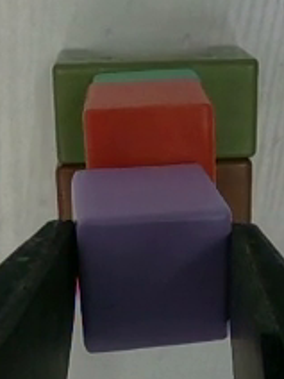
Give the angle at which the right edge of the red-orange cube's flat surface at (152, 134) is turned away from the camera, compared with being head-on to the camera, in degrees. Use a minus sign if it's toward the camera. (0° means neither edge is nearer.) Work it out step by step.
Normal (right, down, forward): x=0.03, y=0.40, z=-0.92
Result: 3
